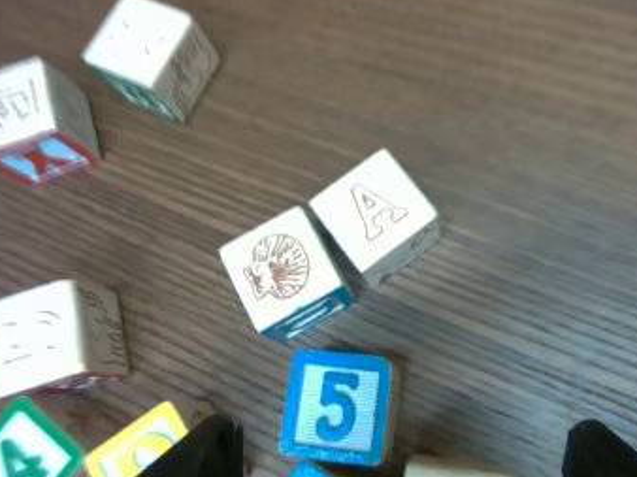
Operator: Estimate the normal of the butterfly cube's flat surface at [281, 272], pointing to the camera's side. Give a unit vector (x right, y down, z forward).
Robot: [-0.23, -0.25, -0.94]
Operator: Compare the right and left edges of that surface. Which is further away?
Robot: the left edge
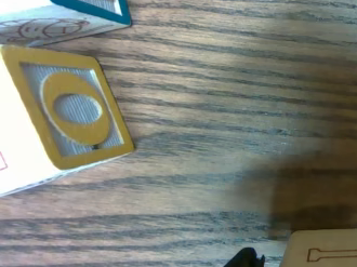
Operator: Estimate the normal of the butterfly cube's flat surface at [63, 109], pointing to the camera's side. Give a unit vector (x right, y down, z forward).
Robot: [0.82, -0.32, -0.48]
